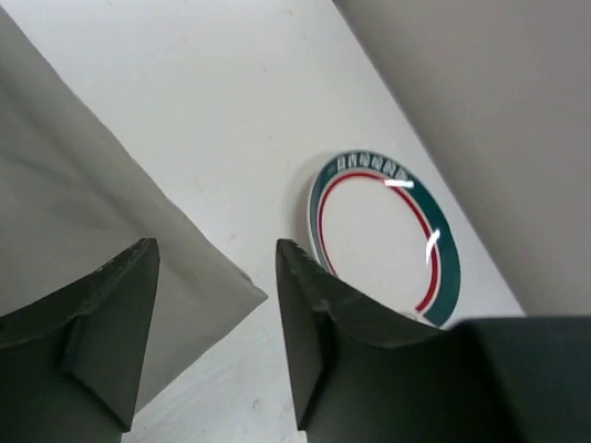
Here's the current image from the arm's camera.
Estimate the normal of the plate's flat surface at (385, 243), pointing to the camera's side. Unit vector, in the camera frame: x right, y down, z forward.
x=0.53, y=-0.35, z=-0.77
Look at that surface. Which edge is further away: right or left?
Right
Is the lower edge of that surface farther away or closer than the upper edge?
Closer
